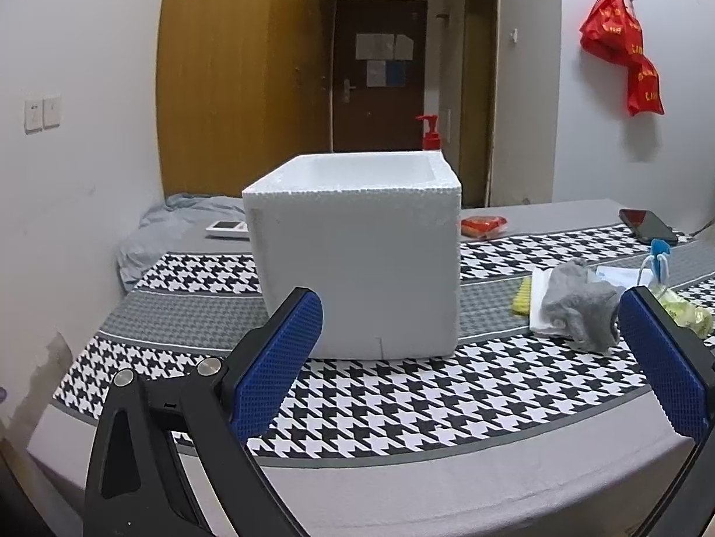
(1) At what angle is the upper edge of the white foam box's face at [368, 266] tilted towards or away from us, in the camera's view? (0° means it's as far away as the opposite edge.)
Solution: 27° towards us
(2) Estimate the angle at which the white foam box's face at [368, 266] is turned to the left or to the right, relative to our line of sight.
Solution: 5° to the left
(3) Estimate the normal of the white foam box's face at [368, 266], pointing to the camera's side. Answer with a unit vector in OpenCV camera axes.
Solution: [-0.10, 0.46, -0.88]
